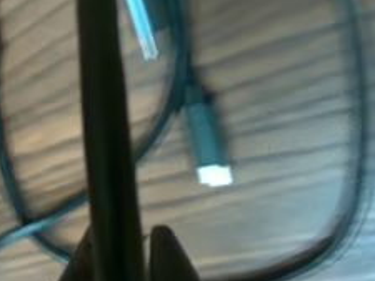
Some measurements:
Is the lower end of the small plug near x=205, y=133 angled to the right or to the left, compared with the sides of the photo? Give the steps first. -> Ends: lower x=217, y=187; upper x=193, y=80
Result: to the right
